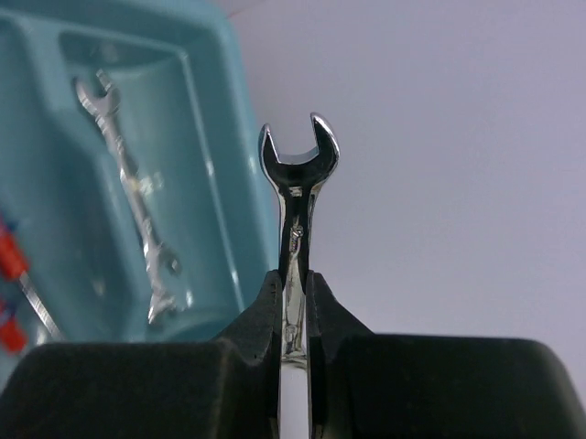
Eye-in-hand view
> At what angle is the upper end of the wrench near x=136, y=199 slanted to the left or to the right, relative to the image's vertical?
left by 20°
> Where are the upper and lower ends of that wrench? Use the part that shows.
x=91, y=71 and x=177, y=313
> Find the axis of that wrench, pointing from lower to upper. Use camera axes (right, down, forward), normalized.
[-0.26, -0.95, -0.20]
